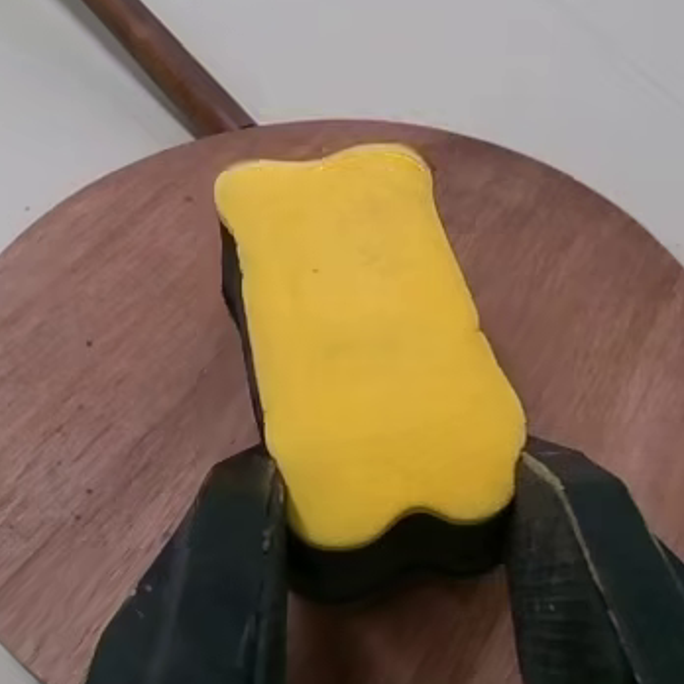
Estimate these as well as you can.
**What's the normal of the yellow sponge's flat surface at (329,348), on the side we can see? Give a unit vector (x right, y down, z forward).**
x=-0.02, y=-0.69, z=-0.72

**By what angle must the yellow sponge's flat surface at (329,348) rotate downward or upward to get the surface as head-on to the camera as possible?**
Turn it downward by 43 deg

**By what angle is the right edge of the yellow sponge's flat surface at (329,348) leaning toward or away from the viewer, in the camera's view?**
Toward the viewer by 3 deg

